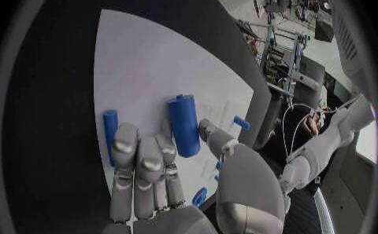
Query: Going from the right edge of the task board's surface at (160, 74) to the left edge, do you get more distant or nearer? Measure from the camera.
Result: Nearer
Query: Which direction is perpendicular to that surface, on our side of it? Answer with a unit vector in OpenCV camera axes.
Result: [0.62, 0.34, -0.71]
